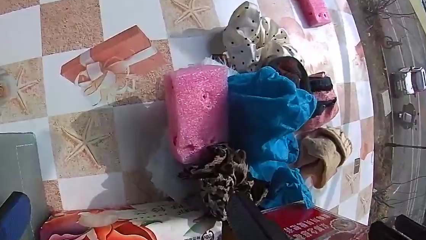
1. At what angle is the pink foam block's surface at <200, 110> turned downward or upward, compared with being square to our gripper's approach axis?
7° up.
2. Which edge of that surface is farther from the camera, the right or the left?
Right.
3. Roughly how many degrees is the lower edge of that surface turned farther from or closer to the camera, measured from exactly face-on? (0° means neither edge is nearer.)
5° farther.
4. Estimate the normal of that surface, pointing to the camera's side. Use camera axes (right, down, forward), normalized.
(0.44, 0.12, -0.89)
